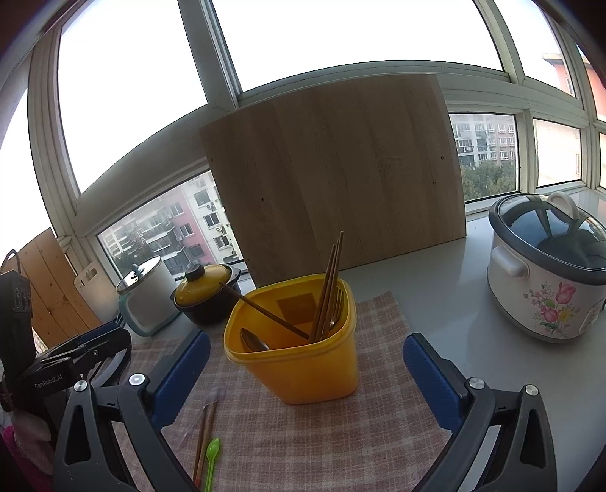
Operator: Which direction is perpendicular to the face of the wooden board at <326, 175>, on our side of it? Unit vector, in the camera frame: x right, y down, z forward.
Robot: [-0.03, 0.34, -0.94]
